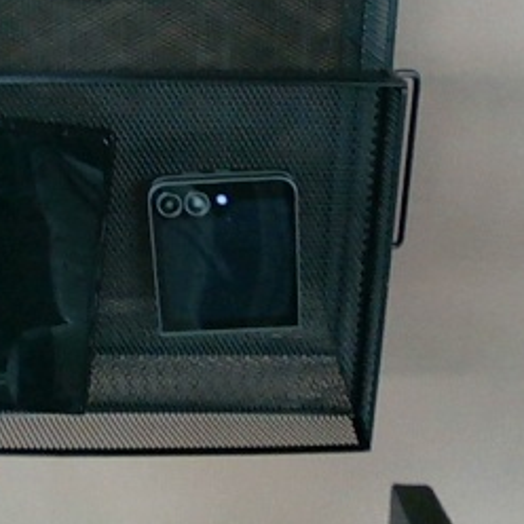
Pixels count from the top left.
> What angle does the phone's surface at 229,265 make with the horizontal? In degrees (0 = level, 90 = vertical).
1°
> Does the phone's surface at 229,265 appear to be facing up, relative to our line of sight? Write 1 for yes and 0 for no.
0
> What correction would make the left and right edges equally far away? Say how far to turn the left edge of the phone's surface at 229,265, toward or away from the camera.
turn it away from the camera by 4°
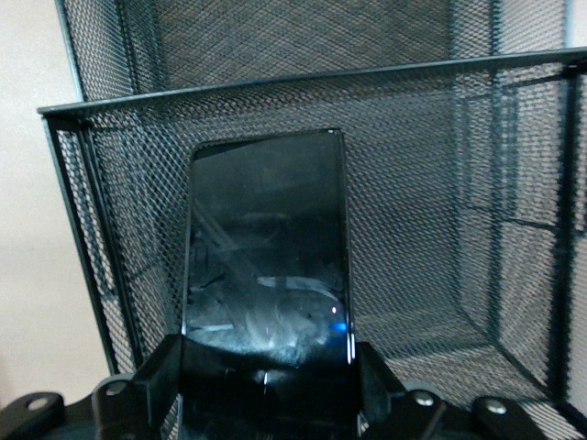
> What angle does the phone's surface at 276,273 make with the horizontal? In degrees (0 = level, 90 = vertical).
26°
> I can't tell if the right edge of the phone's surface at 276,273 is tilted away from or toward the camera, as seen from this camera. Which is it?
toward
